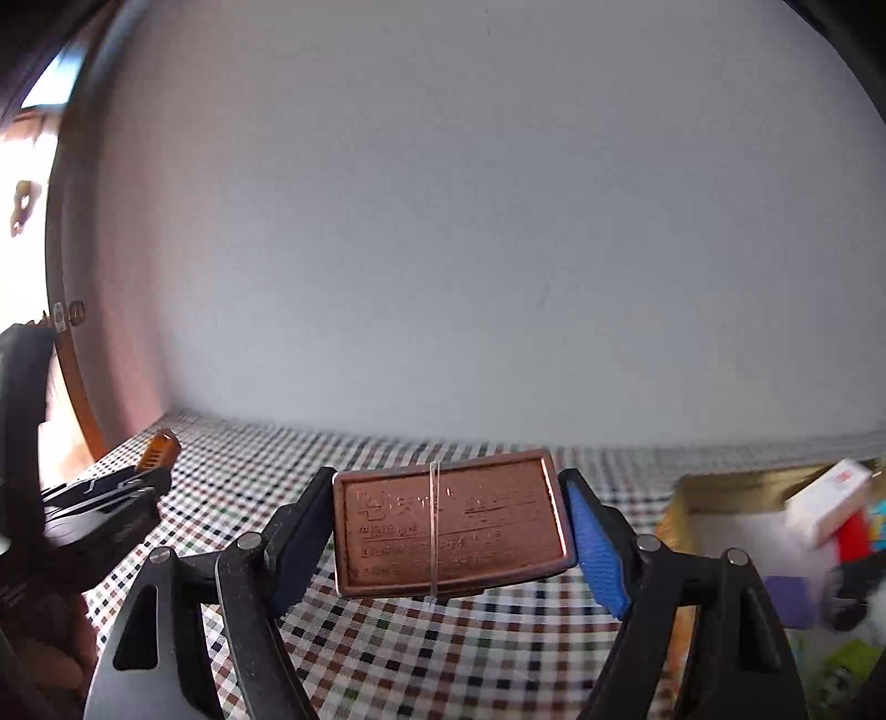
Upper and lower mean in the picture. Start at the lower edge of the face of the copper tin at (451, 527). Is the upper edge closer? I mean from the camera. No.
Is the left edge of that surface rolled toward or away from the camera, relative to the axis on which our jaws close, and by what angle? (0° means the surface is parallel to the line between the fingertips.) Away by 2 degrees.
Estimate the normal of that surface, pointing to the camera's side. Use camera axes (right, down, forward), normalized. x=-0.04, y=-0.70, z=-0.72
